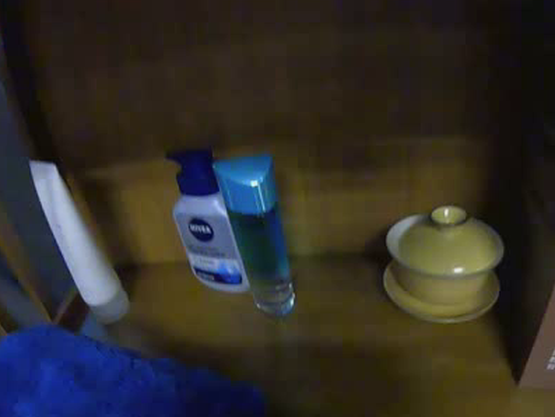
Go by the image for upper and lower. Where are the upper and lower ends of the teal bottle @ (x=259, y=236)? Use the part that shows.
(x=243, y=156) and (x=278, y=316)
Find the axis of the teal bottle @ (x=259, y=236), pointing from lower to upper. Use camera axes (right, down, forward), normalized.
(-0.13, -0.84, -0.53)
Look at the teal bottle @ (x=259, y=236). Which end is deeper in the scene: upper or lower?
Lower
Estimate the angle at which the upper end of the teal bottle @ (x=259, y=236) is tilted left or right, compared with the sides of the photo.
Left by 12 deg
